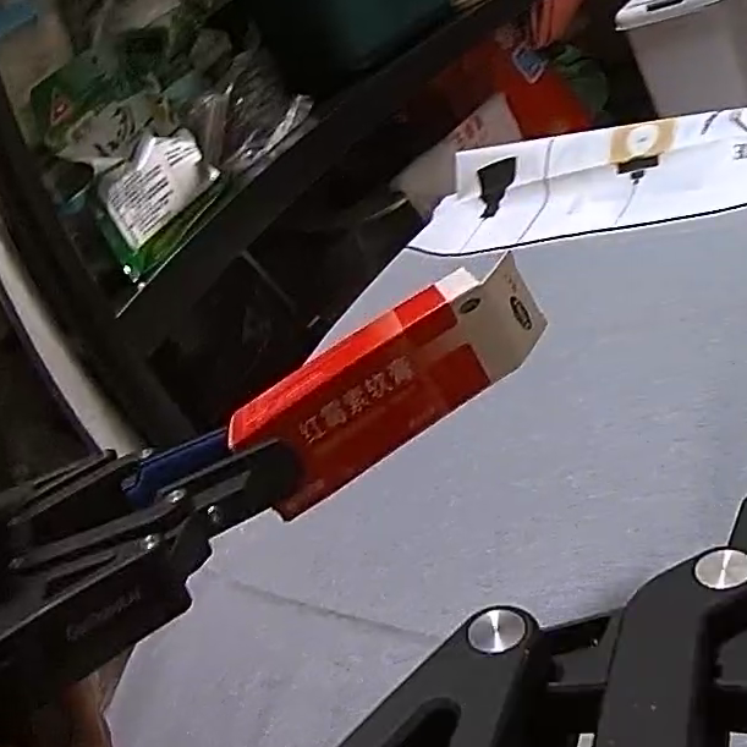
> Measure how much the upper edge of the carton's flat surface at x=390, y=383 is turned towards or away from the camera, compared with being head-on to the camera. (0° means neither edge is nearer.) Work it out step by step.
Normal (right, down, forward): [0.14, 0.33, -0.93]
Result: towards by 20 degrees
